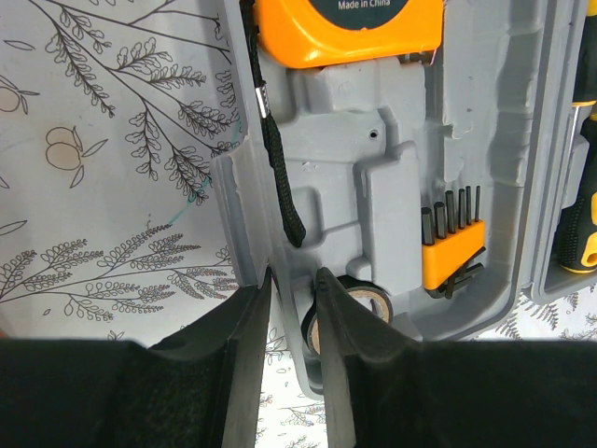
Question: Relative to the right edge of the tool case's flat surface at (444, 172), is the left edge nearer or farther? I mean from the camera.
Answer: nearer

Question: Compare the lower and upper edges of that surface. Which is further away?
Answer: lower

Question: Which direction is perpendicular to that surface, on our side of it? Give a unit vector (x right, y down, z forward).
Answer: [0.44, 0.32, -0.84]

